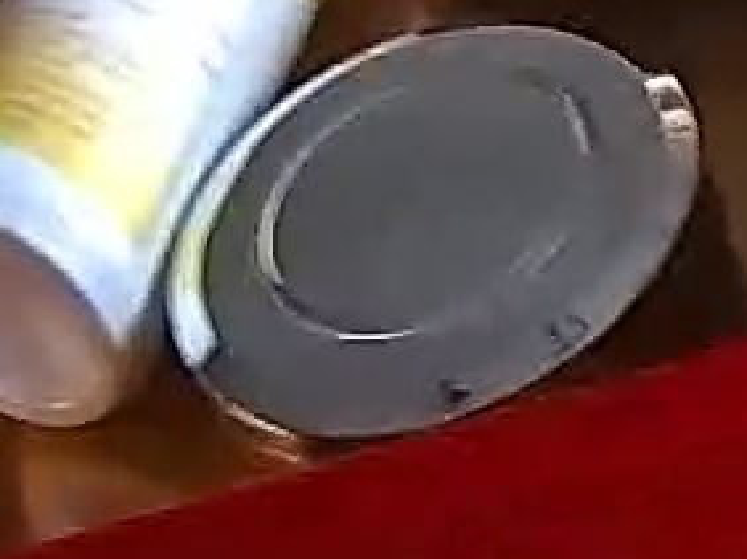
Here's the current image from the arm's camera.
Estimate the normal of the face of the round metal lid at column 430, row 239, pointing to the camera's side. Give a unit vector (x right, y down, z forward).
[-0.35, -0.69, -0.63]

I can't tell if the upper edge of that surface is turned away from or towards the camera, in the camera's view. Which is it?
away

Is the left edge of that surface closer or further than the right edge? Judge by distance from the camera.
further

